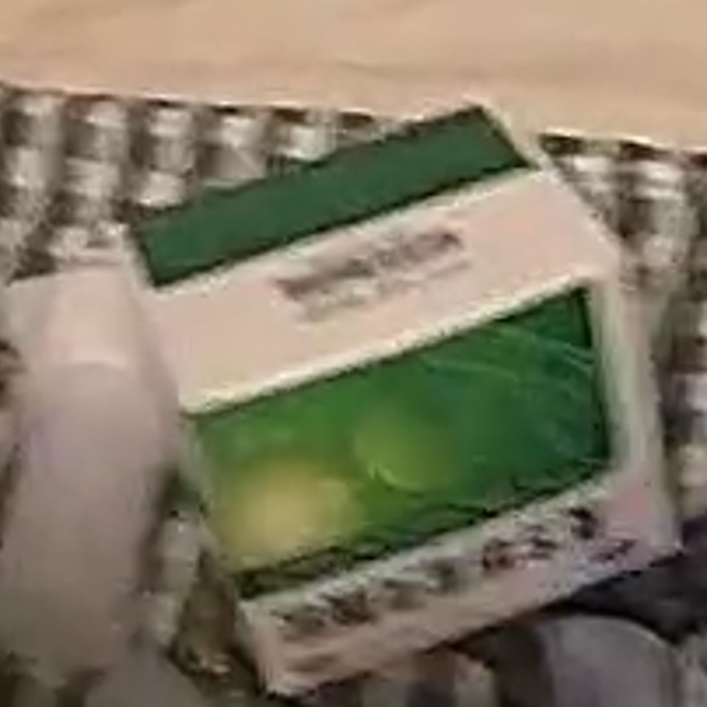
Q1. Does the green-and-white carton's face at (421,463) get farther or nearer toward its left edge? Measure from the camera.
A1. Nearer

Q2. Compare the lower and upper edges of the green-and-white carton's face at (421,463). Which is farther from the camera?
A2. The lower edge

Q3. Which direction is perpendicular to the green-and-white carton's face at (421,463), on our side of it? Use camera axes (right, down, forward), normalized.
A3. (0.28, 0.52, -0.81)

